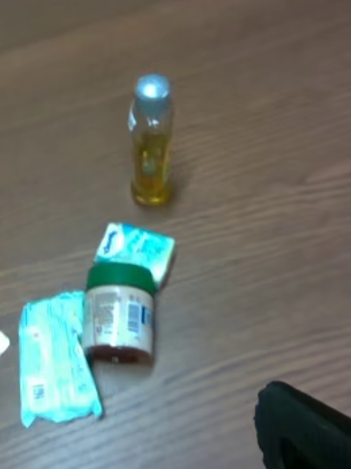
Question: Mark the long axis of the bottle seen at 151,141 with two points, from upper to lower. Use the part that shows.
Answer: 151,74 and 151,204

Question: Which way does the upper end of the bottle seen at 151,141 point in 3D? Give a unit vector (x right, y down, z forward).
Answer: x=0.05, y=-0.57, z=-0.82

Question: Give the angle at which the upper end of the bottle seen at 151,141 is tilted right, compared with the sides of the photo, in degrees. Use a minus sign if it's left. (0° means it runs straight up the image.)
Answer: 0

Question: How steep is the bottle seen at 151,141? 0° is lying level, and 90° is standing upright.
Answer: 83°

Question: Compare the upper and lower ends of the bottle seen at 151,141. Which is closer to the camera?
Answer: the upper end

